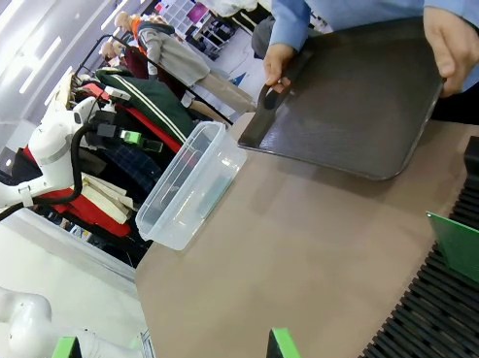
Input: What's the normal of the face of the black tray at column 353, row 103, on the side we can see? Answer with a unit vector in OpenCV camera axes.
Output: (-0.73, -0.53, -0.43)
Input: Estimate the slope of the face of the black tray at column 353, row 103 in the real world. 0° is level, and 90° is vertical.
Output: 3 degrees
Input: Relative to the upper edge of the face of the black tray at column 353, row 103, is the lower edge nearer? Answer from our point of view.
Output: Yes
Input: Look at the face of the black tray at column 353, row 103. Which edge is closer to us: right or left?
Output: Right
